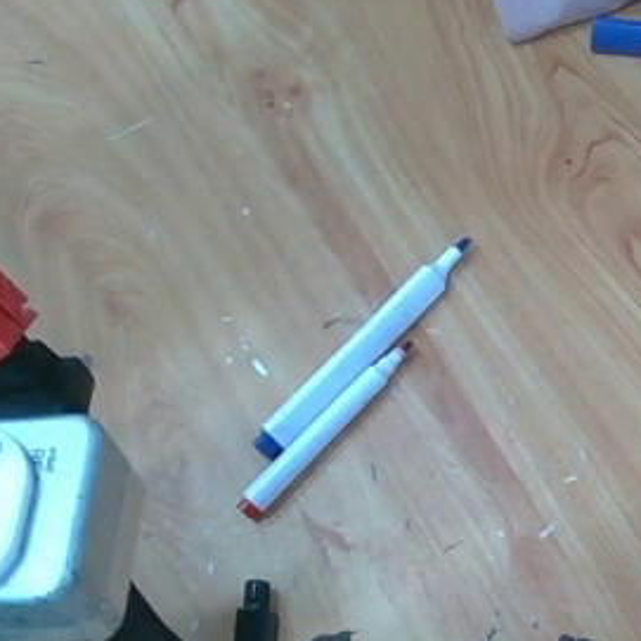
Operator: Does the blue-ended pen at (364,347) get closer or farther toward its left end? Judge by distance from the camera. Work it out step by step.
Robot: Ends: left (259,451); right (471,242)
Axis, right to left (right, down, forward): [-0.71, 0.69, -0.16]
Result: Closer.
